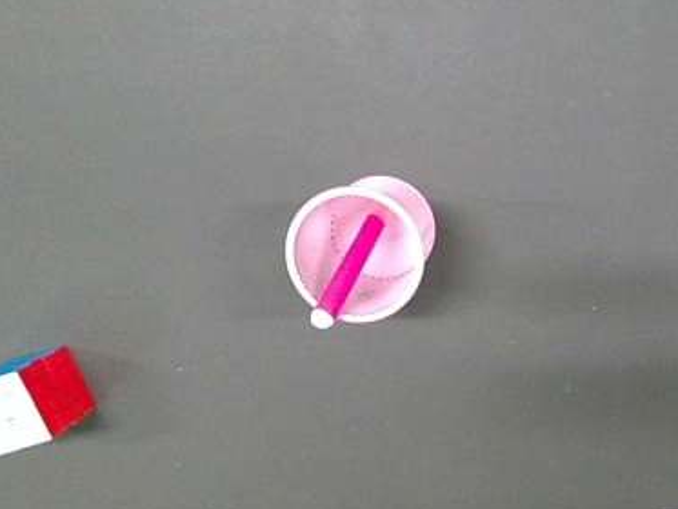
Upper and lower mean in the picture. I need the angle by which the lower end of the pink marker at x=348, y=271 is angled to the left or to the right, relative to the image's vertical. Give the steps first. Ends: lower x=317, y=328; upper x=378, y=216
Result: Left by 29°
